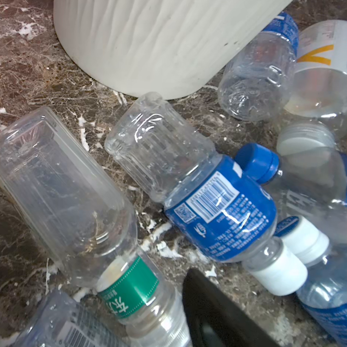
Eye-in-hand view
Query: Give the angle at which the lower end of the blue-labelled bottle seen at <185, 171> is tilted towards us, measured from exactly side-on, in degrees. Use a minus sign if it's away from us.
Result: -4
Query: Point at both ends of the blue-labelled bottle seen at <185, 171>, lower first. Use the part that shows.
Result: <259, 249> and <126, 110>
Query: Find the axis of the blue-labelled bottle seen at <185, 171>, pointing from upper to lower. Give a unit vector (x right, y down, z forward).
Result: (0.68, 0.73, 0.04)
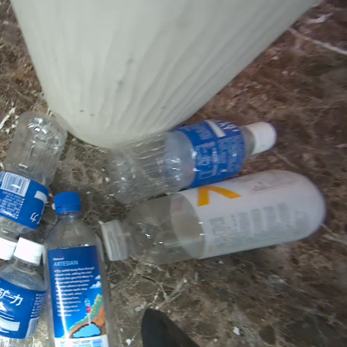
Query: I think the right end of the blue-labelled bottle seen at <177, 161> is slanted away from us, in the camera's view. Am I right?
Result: yes
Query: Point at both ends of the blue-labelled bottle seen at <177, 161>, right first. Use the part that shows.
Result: <276, 135> and <108, 179>
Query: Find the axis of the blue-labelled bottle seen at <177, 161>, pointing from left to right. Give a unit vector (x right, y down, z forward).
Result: (0.90, -0.22, 0.37)
